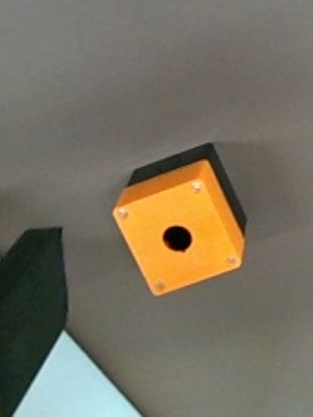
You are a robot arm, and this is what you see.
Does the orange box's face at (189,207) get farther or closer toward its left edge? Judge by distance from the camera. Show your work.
Normal (right, down, forward): [-0.17, 0.51, -0.85]
Result: farther

